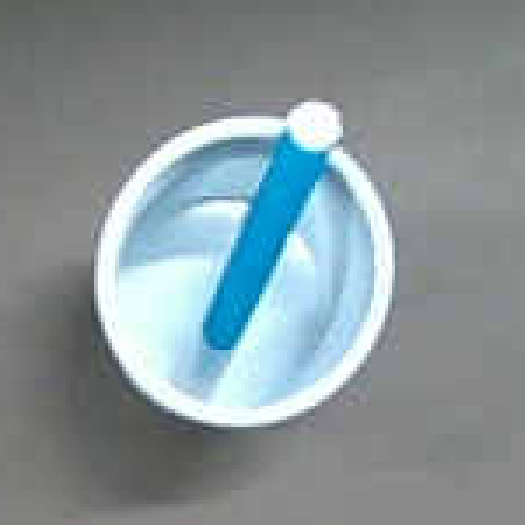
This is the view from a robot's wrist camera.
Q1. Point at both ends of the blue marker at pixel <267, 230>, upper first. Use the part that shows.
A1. <323, 103> and <215, 348>

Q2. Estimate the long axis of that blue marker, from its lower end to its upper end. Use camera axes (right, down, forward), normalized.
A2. [0.27, -0.61, -0.75]

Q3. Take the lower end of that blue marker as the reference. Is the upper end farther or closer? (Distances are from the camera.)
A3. Closer

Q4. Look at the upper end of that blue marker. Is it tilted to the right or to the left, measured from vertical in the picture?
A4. Right

